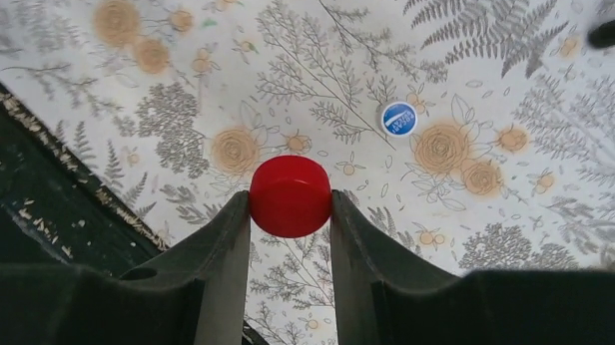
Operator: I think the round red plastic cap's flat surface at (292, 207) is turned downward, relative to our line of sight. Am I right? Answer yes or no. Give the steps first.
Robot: Normal (right, down, forward): x=0.05, y=0.56, z=-0.83
Result: yes
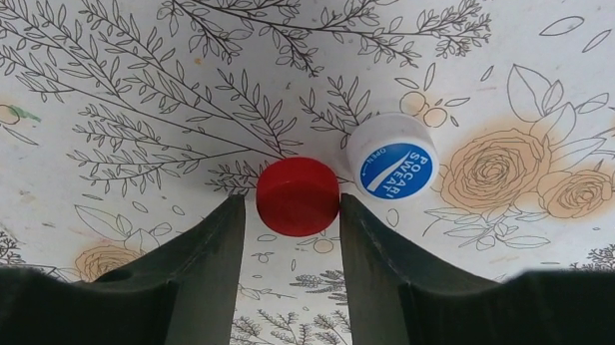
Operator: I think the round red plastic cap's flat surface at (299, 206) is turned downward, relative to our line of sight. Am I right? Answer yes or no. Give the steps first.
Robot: Normal (right, down, forward): x=0.10, y=0.45, z=-0.89
Result: yes
